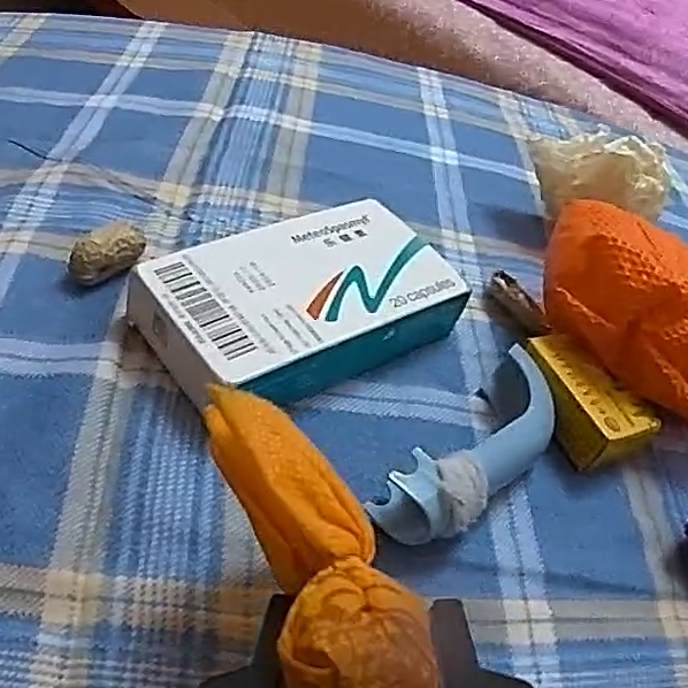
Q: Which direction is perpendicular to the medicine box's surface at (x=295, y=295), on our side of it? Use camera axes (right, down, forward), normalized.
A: [0.24, -0.68, -0.69]
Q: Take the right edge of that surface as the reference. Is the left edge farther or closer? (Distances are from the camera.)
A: closer
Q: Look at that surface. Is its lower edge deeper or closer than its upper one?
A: closer
